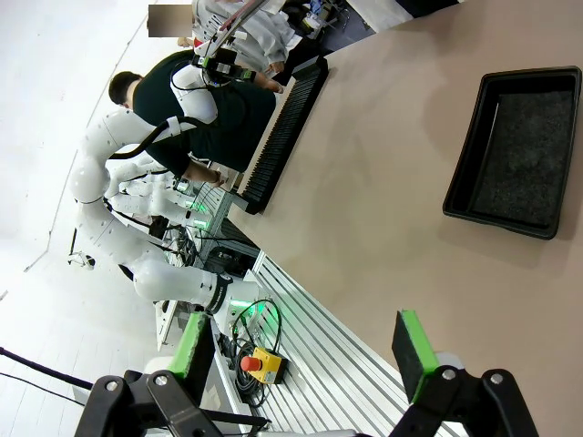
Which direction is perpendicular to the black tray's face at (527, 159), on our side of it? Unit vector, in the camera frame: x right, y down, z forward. x=-0.84, y=-0.36, z=-0.41
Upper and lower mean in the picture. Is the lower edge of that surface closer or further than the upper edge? closer
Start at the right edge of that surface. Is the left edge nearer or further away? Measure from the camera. further away
